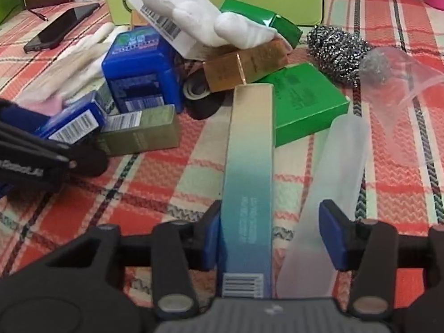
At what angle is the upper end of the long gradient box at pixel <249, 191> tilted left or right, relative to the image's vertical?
2 deg right.
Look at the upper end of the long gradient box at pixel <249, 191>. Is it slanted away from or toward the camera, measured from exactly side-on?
Away.
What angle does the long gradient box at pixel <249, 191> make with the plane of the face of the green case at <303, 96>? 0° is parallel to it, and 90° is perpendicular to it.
5 deg.
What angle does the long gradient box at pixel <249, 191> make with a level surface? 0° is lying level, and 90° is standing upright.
8 deg.
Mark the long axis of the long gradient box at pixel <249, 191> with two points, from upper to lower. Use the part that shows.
<254, 83> and <245, 297>
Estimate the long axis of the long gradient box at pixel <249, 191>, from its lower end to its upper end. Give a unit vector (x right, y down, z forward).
[0.09, -0.84, 0.54]
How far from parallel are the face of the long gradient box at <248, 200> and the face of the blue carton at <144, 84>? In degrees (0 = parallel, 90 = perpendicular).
81 deg.
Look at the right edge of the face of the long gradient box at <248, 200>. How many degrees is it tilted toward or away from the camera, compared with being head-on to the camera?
5 deg toward.
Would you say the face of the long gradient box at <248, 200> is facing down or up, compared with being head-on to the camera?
Up.
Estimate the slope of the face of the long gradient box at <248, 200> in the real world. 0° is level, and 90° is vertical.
8 deg.
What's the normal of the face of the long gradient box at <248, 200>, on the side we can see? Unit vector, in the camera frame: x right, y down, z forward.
[-0.13, -0.54, -0.83]
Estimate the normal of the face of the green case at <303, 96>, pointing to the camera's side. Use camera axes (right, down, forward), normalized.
[-0.14, -0.62, -0.78]
